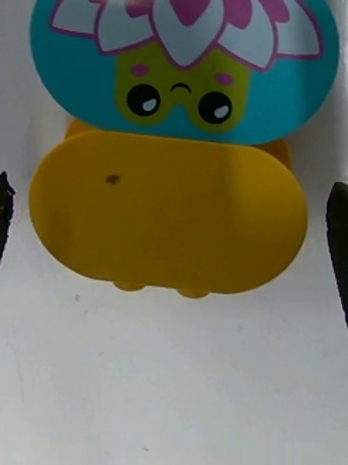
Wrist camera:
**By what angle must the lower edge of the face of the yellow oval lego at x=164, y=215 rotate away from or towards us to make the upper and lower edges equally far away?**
Turn it towards us by 28 deg

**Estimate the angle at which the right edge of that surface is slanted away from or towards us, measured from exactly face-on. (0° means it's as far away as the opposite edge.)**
Towards by 5 deg

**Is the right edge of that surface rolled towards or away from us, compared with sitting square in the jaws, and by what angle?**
Towards by 2 deg

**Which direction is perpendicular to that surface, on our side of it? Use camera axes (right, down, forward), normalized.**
(-0.06, 0.49, -0.87)

